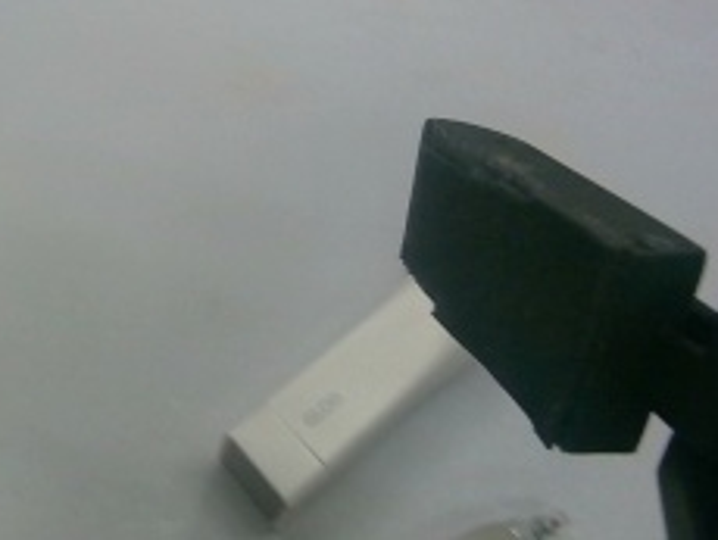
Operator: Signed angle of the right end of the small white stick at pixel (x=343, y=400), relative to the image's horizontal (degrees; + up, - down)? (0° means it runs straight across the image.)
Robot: 40
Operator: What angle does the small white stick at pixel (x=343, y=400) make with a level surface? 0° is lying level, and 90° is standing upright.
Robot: 1°
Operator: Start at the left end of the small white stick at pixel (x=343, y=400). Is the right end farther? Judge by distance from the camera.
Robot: Yep
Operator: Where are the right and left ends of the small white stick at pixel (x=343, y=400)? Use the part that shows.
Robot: (x=446, y=315) and (x=241, y=484)
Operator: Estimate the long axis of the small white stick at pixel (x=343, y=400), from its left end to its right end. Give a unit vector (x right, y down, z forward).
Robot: (0.64, -0.50, 0.58)
